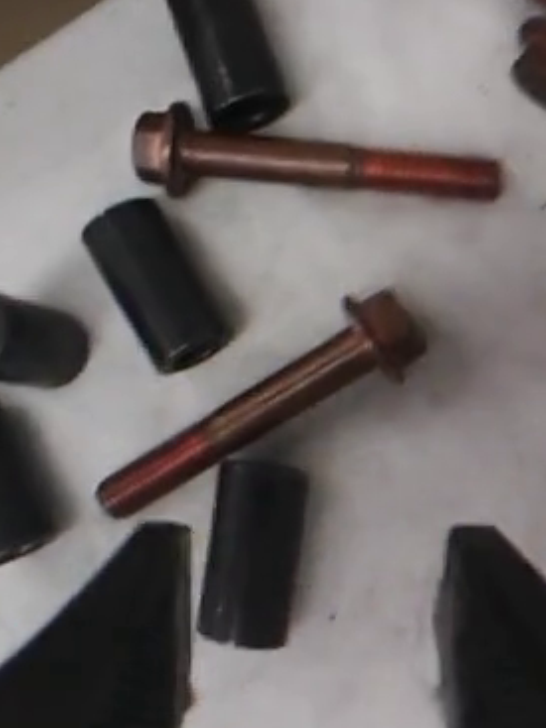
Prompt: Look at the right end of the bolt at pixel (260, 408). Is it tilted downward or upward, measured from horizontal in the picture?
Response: up

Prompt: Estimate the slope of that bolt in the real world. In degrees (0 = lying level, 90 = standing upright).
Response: 6°

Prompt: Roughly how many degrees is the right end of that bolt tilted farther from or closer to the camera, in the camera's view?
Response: closer by 12°

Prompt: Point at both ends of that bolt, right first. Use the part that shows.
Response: (413, 313) and (103, 508)

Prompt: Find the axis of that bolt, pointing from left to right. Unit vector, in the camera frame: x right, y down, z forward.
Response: [0.83, -0.53, -0.17]

